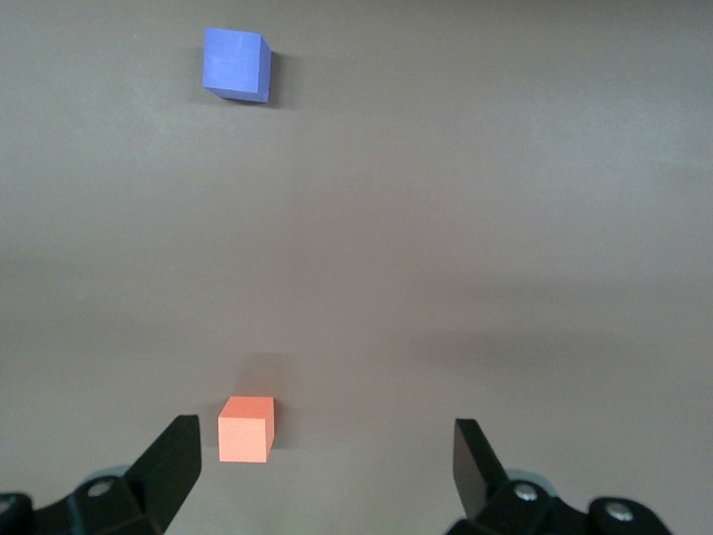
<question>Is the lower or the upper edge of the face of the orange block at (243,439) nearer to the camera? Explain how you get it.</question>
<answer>Normal (right, down, forward): [0.04, 0.15, -0.99]
Result: upper</answer>
